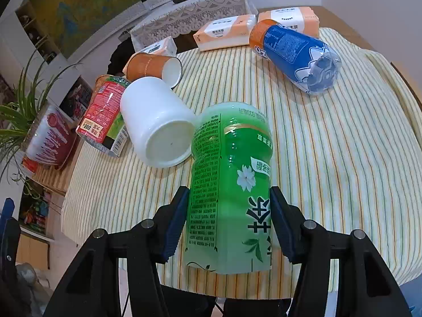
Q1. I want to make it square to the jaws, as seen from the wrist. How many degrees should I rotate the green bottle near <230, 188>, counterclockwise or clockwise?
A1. Turn it counterclockwise by 1 degree.

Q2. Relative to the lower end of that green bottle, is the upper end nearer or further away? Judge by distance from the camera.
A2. Further away.

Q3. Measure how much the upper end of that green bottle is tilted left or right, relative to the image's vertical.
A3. 0 degrees.

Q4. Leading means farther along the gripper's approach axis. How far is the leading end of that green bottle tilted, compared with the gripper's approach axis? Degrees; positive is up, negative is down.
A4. 49

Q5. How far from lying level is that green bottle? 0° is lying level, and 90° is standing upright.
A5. 4 degrees.

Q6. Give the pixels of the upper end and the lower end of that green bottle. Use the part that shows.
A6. <230, 102> and <229, 274>

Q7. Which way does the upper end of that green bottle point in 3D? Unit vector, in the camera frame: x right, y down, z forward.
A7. (0.05, -0.93, 0.37)

